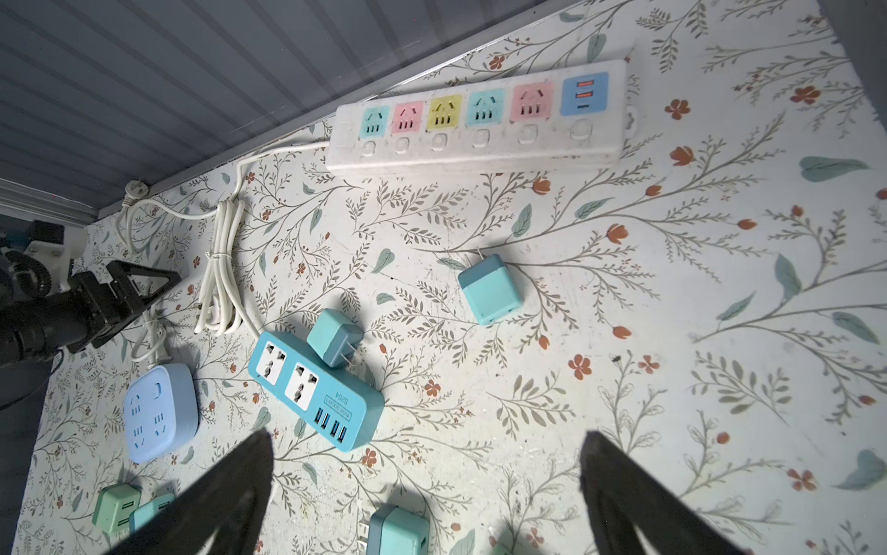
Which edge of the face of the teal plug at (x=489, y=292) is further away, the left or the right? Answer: Left.
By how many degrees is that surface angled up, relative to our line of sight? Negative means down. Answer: 6
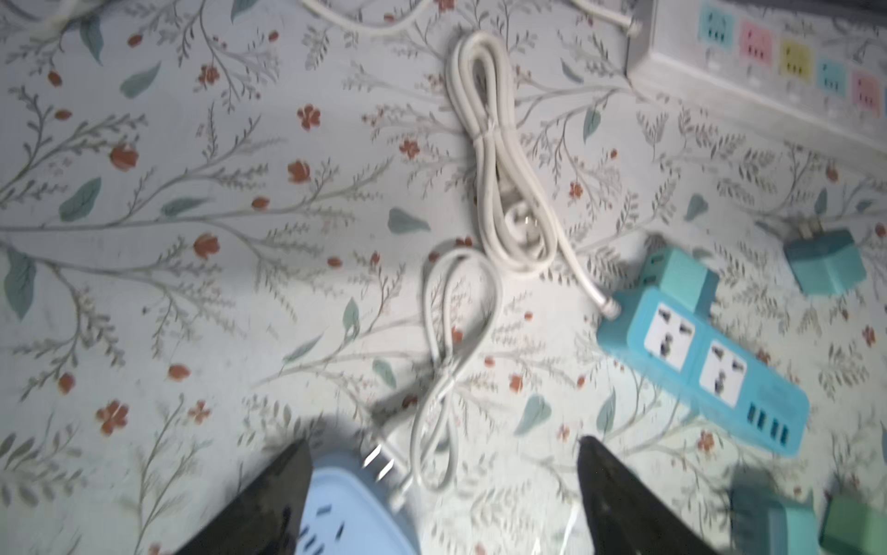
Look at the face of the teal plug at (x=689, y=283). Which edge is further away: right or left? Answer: Right.
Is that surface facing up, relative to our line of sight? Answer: Yes.
